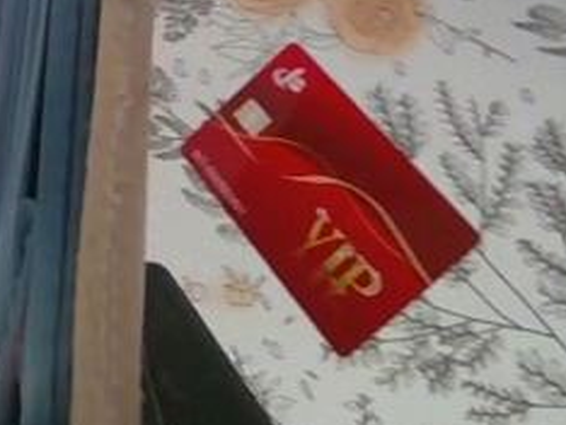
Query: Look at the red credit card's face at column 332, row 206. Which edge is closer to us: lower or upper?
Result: lower
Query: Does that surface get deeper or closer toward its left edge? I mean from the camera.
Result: deeper
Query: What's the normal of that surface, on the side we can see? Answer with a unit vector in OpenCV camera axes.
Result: [-0.34, -0.16, -0.93]
